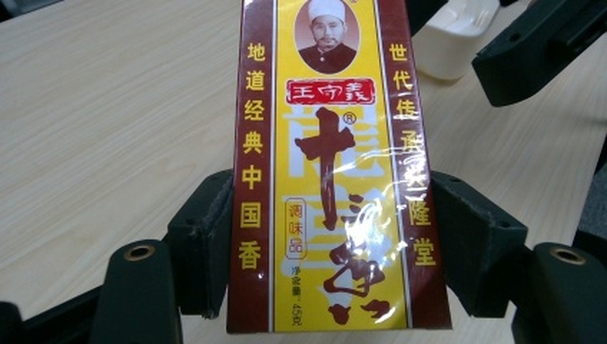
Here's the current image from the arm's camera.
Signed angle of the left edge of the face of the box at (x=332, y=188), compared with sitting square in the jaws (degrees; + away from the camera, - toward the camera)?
-2

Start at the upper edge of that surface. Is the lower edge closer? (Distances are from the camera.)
yes

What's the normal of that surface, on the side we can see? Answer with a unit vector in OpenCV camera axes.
[0.04, -0.30, -0.95]

